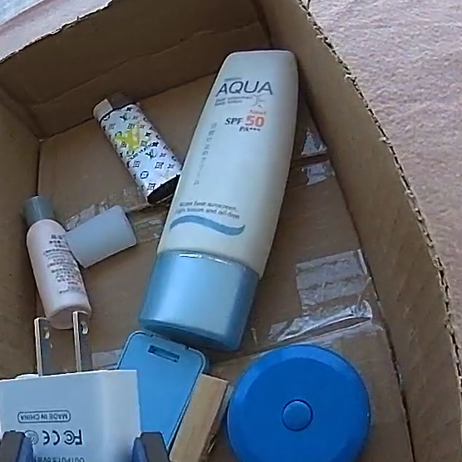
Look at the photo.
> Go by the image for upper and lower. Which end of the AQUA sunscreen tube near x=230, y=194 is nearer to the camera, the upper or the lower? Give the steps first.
Ends: upper x=266, y=44; lower x=185, y=344
Axis, lower to upper (right, down, forward): [0.25, -0.88, 0.39]
Result: The lower end
